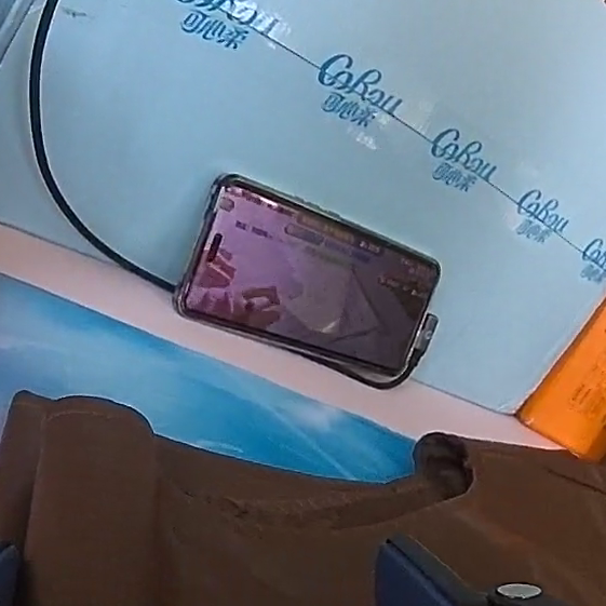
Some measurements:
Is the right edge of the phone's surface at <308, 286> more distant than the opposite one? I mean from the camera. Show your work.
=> Normal (right, down, forward): [0.55, 0.25, -0.80]
Result: yes
